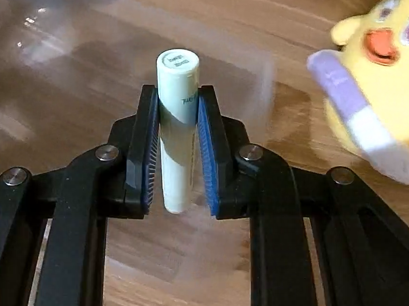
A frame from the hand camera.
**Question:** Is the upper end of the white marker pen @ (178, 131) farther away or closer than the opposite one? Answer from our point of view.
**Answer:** closer

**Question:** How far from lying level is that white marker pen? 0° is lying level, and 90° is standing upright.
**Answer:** 68 deg

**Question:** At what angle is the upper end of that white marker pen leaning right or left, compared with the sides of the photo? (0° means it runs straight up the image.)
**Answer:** 0 deg

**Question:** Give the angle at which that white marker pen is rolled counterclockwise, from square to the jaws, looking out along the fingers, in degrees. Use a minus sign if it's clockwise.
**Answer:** 1

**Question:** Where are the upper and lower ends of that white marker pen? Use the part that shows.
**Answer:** (178, 49) and (178, 213)

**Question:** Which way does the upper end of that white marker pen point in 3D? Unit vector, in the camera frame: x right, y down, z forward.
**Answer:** (0.05, -0.68, -0.73)

